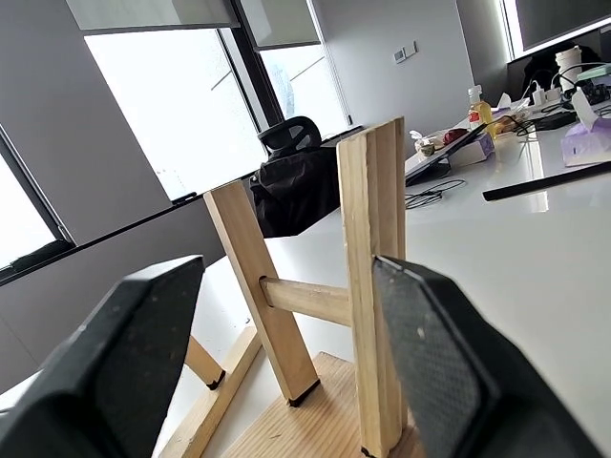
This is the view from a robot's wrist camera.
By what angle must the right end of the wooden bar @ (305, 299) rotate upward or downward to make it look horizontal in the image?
Turn it upward by 13°.
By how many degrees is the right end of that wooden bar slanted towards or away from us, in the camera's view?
Towards us by 48°.
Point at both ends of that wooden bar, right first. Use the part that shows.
(353, 310) and (257, 288)
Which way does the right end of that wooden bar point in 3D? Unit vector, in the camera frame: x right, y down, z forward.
(0.68, -0.03, -0.73)
